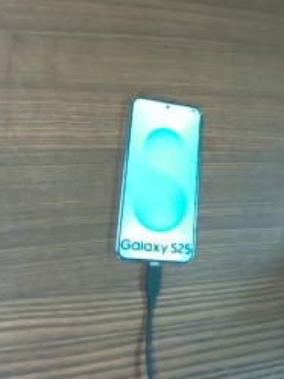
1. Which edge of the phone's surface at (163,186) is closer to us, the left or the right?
Left.
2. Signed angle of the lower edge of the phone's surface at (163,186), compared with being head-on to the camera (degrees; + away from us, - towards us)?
-7
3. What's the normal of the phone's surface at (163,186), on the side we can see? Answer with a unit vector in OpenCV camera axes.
(0.25, -0.11, -0.96)
